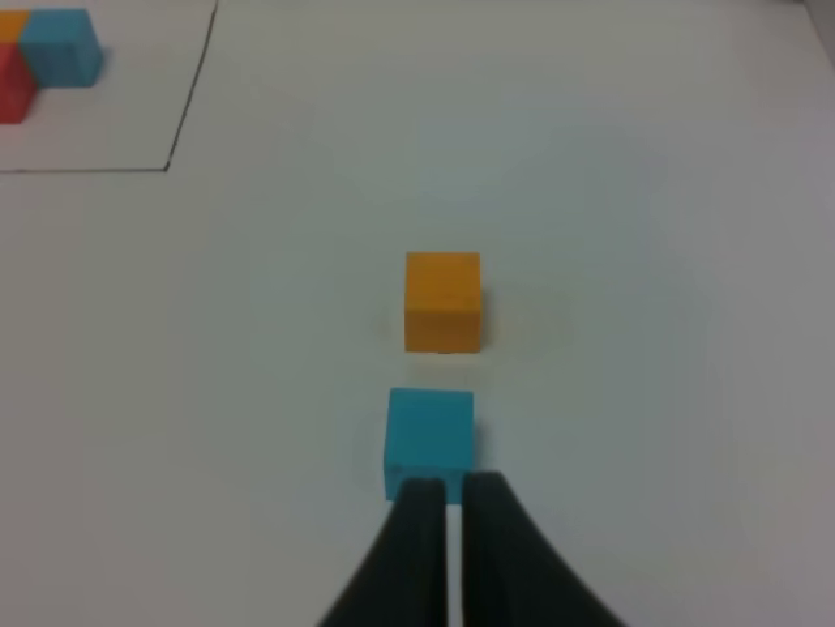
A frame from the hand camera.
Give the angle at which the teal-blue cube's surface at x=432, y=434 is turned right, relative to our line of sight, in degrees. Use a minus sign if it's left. 2
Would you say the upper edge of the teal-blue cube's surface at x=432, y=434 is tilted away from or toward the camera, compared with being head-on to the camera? away
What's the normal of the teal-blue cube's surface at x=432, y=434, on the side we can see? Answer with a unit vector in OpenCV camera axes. x=0.01, y=-0.60, z=-0.80
